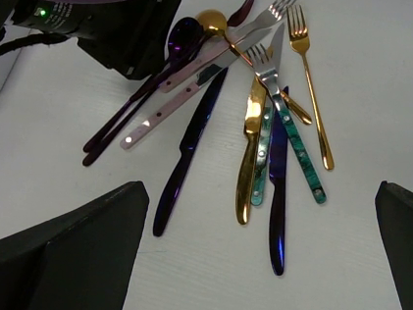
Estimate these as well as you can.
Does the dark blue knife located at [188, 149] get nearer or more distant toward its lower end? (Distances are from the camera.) Nearer.
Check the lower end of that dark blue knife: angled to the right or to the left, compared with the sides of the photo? Left.
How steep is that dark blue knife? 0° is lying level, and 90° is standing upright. 0 degrees.
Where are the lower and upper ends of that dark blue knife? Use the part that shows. [153, 235] and [222, 67]
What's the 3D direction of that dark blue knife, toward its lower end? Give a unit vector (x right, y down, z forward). (-0.36, 0.91, -0.20)
